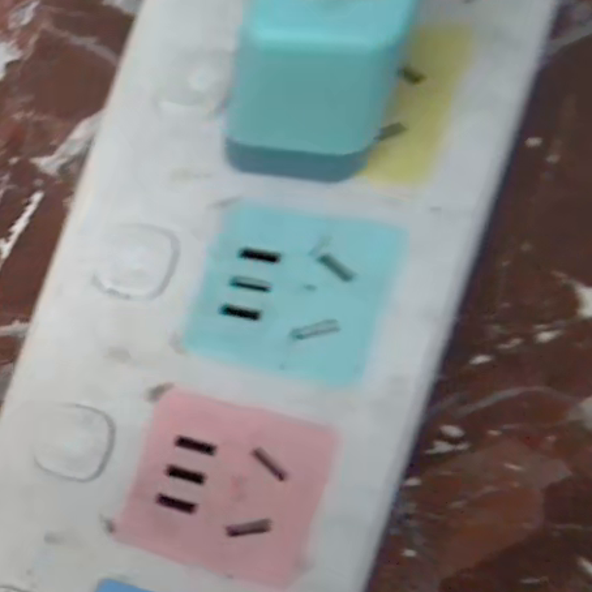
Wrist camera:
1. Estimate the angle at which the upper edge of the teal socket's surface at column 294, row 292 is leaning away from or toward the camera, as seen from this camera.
21 degrees away from the camera
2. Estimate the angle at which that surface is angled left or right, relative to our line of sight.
5 degrees right
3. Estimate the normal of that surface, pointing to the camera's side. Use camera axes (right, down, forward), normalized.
(0.09, -0.36, -0.93)
